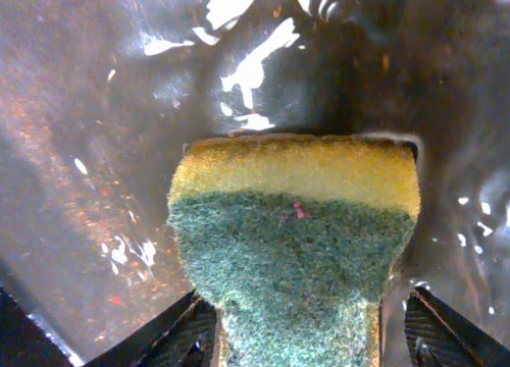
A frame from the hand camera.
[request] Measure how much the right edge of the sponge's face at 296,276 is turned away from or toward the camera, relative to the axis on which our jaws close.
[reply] 2 deg toward
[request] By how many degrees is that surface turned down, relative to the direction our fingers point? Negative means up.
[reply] 4
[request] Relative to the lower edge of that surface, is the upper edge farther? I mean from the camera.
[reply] Nope
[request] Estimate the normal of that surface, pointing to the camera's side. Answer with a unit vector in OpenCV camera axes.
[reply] [-0.19, 0.48, -0.85]
